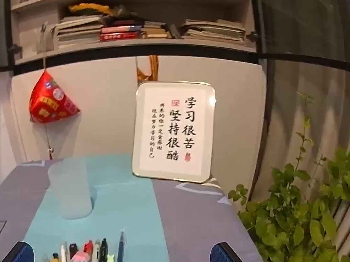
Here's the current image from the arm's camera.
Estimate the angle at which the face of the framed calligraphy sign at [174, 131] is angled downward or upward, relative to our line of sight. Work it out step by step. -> Normal (right, down, forward): x=-0.10, y=-0.16, z=-0.98
Result: 9 degrees up.
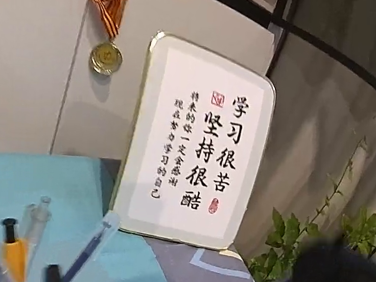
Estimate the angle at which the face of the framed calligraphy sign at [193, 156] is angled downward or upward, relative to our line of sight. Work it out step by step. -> Normal (right, down, forward): x=0.43, y=0.10, z=-0.90
Result: 10 degrees down.
